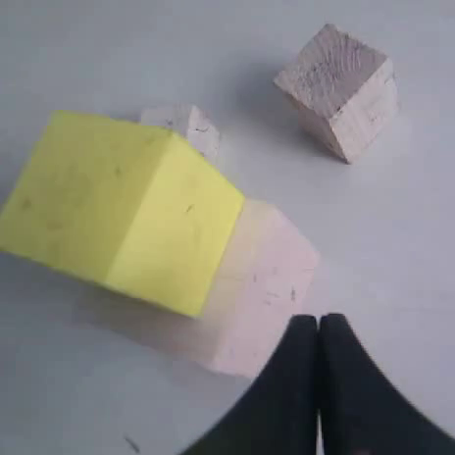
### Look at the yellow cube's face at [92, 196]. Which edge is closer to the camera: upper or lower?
the lower edge

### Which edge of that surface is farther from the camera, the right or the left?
the left edge

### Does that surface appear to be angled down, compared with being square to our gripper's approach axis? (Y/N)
N

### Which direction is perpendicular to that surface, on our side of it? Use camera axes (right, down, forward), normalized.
x=-0.46, y=-0.30, z=-0.84

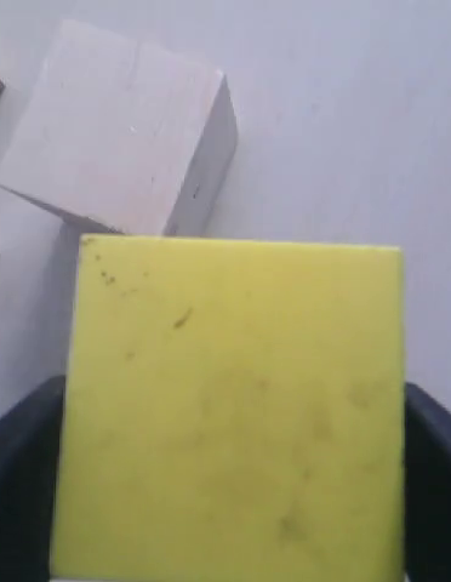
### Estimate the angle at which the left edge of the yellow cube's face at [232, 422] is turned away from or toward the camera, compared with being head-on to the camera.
away from the camera by 2°

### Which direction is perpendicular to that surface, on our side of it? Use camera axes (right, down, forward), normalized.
x=-0.04, y=-0.14, z=-0.99

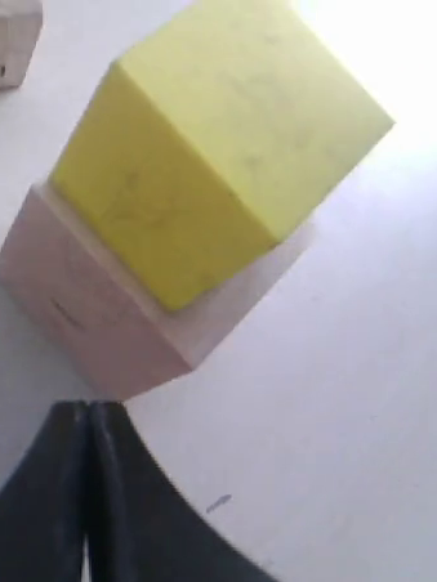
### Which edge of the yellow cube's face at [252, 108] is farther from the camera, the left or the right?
the right edge

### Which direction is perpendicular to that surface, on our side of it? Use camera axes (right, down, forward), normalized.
x=0.49, y=-0.28, z=-0.83

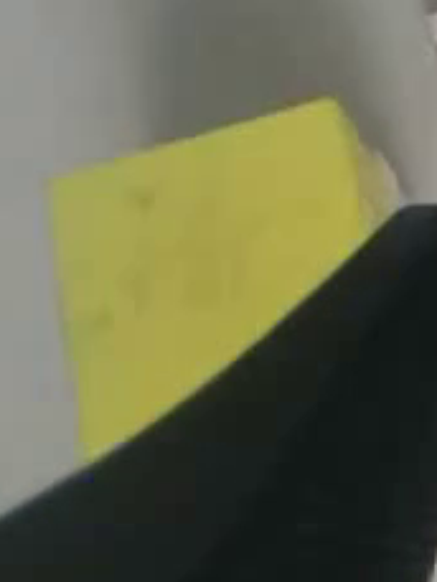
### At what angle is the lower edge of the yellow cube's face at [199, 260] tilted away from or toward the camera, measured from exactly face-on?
toward the camera by 16°

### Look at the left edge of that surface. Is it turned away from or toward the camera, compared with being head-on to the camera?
away from the camera

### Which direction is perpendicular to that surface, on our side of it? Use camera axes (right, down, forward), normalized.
x=-0.26, y=-0.24, z=-0.94

